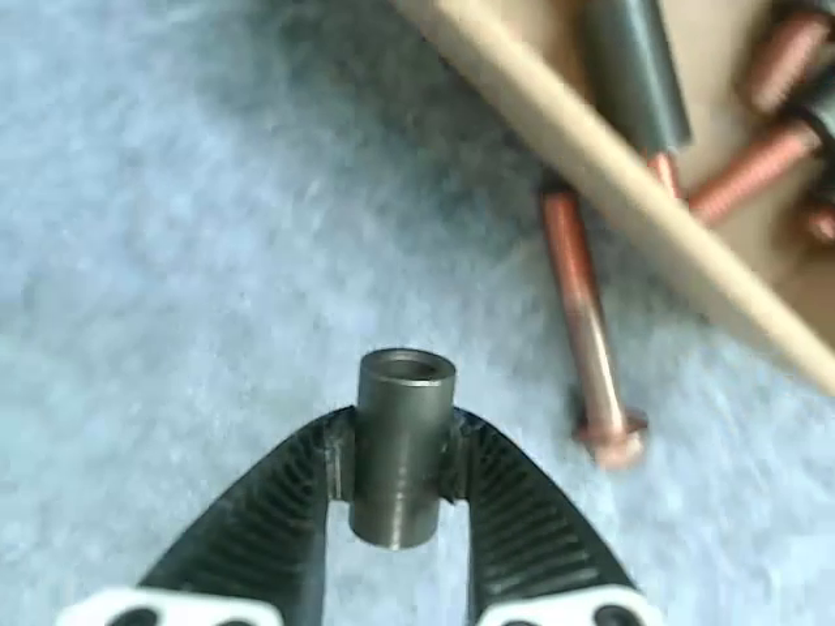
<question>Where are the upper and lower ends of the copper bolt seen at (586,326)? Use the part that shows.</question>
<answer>(555,190) and (620,468)</answer>
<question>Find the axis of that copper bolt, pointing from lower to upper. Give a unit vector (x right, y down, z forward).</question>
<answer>[-0.28, -0.93, -0.23]</answer>
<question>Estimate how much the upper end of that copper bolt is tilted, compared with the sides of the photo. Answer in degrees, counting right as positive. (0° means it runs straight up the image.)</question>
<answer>-13</answer>
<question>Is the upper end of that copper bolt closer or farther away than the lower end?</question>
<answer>Closer</answer>
